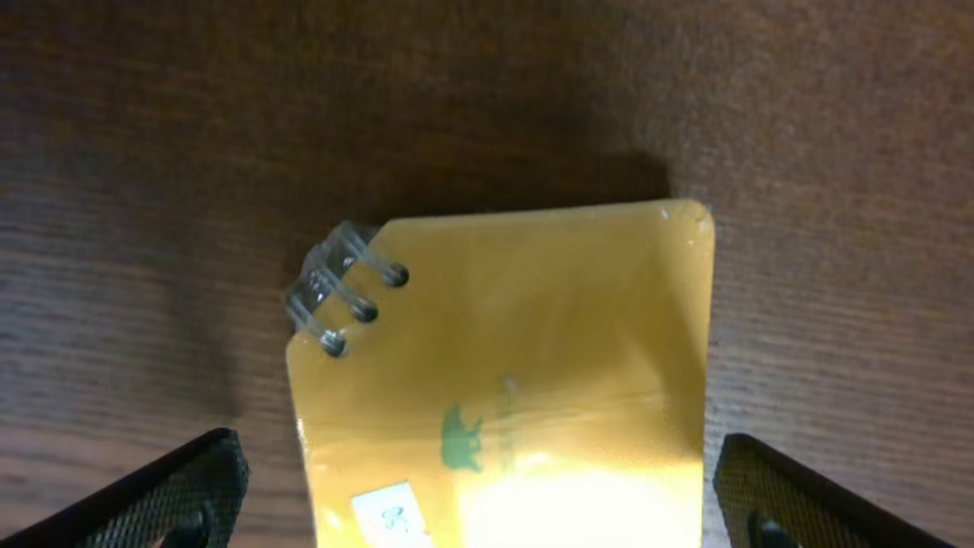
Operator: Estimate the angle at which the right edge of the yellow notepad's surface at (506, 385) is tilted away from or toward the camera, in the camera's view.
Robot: Away from the camera by 5°.
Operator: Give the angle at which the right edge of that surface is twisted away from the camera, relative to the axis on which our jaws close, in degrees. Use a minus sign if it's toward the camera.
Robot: 3
